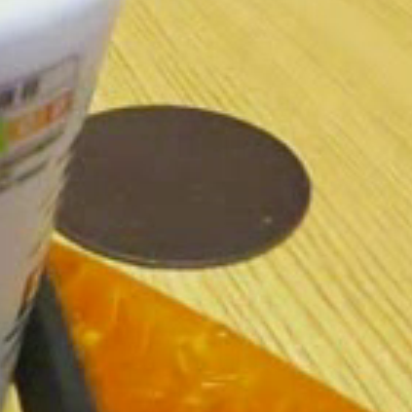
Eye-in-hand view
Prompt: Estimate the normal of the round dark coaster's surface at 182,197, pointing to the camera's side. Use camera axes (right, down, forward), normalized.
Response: x=0.16, y=-0.74, z=-0.65

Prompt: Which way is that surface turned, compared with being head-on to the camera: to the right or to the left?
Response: Right

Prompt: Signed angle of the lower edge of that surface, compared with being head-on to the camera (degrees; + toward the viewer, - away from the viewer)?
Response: 49

